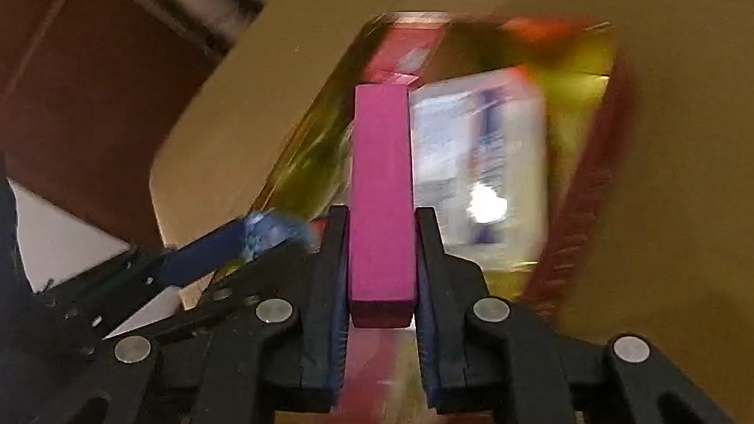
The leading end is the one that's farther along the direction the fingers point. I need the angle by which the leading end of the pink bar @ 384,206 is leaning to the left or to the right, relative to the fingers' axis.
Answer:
Right by 1 deg
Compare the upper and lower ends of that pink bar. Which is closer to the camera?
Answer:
Lower
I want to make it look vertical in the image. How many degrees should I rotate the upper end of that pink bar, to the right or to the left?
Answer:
Turn it left by 1 deg
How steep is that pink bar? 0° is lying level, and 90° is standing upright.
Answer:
0 deg
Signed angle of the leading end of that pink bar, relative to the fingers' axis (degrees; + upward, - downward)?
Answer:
33
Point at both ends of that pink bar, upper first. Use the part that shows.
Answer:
385,83 and 382,328
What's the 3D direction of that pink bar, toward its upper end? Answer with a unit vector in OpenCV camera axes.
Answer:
x=0.02, y=-0.88, z=0.48
